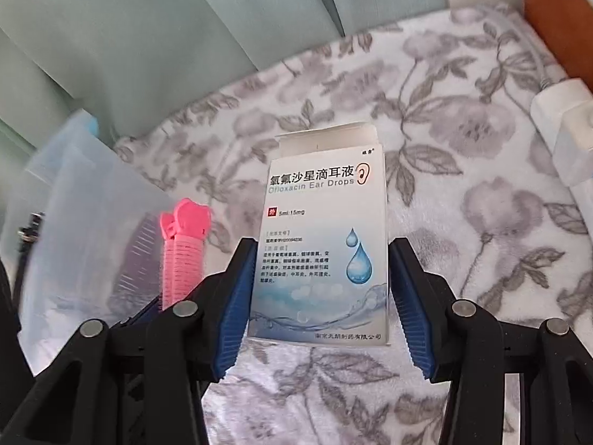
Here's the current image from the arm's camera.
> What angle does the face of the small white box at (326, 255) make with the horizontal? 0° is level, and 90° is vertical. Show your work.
Normal (right, down, forward): (-0.34, -0.27, -0.90)
Up: (-0.47, -0.35, -0.81)
Result: 10 deg
